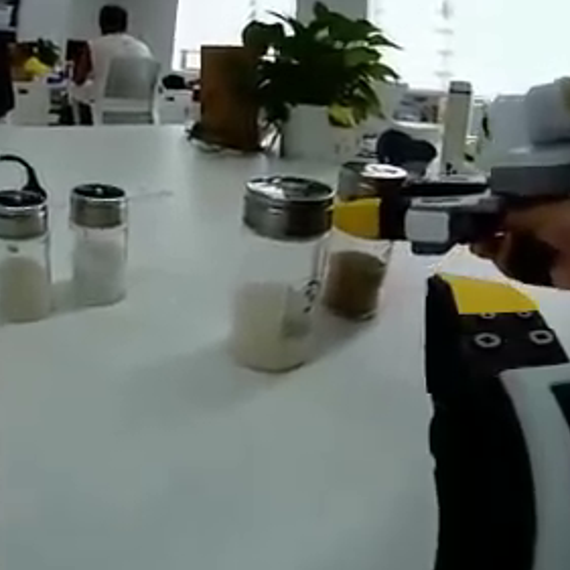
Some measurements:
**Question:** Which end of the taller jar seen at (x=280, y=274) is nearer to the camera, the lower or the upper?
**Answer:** Upper.

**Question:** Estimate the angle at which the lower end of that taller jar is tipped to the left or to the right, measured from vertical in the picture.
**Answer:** Left by 9 degrees.

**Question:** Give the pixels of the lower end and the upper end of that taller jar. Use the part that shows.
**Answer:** (x=263, y=370) and (x=294, y=176)

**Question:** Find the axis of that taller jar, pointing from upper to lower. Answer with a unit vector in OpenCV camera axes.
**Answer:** x=-0.13, y=0.88, z=0.46

